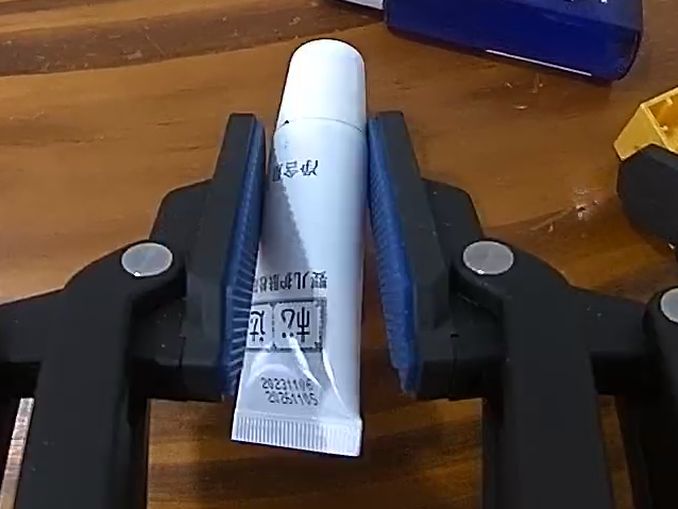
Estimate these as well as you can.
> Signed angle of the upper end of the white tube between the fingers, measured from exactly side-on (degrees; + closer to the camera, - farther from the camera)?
-18
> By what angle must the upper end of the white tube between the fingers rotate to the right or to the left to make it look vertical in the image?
Turn it 4 degrees left
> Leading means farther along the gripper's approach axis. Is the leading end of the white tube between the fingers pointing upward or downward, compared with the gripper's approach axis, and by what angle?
33 degrees up
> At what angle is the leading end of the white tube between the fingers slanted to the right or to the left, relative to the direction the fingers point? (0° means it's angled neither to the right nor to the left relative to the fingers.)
5 degrees right
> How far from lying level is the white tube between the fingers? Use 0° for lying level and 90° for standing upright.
2 degrees
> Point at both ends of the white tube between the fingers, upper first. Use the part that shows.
(x=325, y=40) and (x=296, y=454)
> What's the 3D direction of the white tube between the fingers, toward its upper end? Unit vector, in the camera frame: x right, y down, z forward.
x=0.05, y=-0.96, z=0.28
